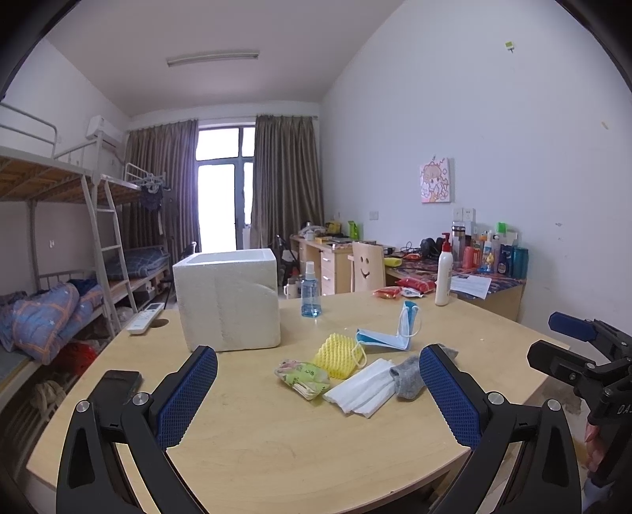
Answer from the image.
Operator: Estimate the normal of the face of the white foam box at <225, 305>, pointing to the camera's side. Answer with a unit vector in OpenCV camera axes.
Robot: x=0.25, y=0.15, z=-0.96
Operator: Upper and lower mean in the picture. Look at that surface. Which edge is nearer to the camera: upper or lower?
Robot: upper
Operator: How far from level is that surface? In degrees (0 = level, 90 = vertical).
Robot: 89 degrees
